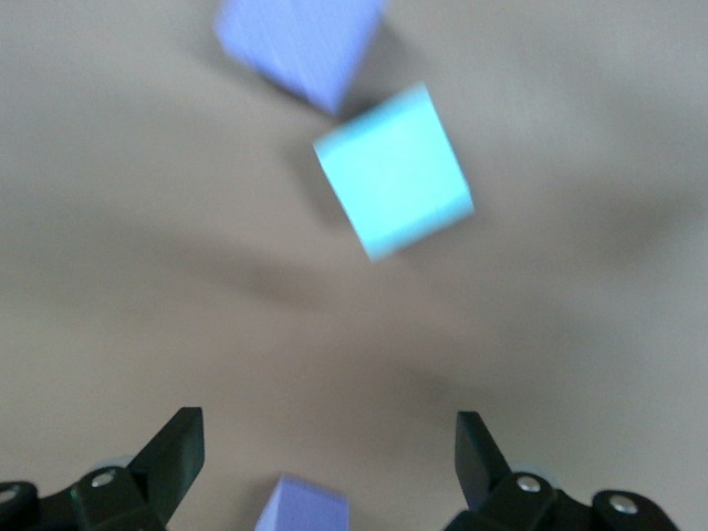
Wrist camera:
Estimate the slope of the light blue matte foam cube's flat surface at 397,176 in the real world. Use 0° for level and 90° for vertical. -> 1 degree
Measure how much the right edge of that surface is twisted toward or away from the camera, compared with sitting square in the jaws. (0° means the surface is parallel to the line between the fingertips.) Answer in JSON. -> {"direction": "away", "degrees": 2}
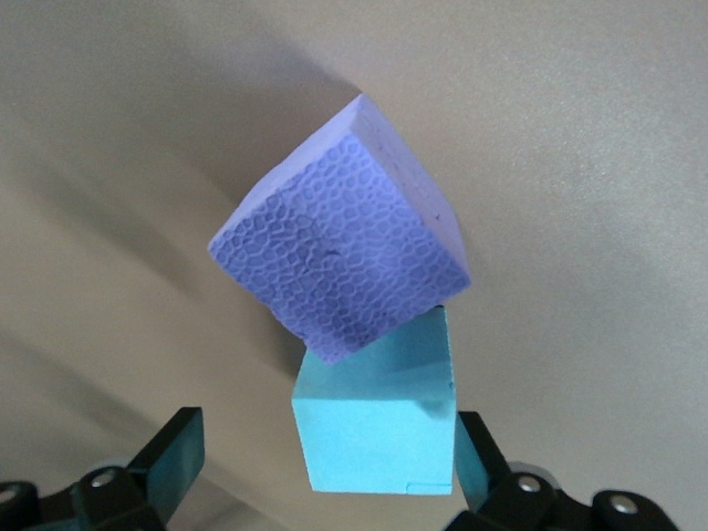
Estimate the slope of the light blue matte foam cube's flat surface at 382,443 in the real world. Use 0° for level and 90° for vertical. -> 2 degrees
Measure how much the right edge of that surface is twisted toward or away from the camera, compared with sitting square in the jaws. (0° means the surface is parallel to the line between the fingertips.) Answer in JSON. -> {"direction": "toward", "degrees": 5}
